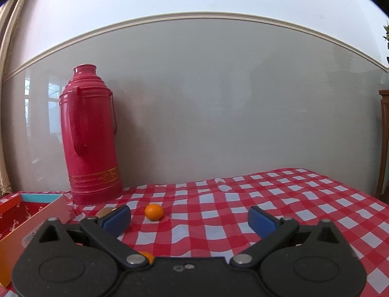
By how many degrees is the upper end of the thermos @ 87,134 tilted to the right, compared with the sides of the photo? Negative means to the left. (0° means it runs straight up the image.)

-5

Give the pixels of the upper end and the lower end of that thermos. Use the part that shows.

86,64 and 98,204

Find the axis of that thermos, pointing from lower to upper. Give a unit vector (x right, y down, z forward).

[-0.03, -0.99, -0.15]

